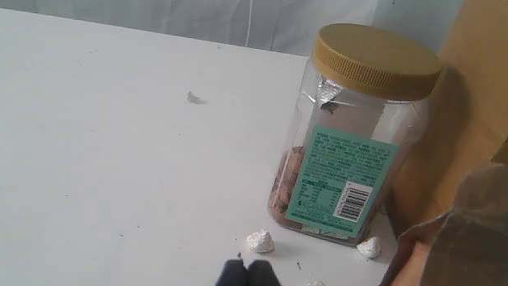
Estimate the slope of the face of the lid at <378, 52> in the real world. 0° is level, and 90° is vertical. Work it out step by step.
Normal (right, down, forward): x=0.19, y=-0.82, z=-0.54
Up: x=0.19, y=-0.84, z=-0.51
Result: 2 deg.
